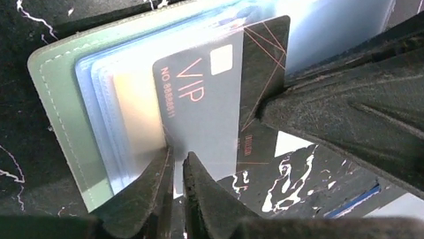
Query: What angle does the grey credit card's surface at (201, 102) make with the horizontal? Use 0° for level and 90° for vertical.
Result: 4 degrees
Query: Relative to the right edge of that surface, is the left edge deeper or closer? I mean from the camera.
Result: closer
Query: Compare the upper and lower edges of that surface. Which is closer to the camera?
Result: the upper edge
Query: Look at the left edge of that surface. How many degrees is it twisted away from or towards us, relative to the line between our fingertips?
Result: towards us by 23 degrees
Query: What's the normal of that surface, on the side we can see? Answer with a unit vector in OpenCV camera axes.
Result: [0.45, 0.62, -0.64]
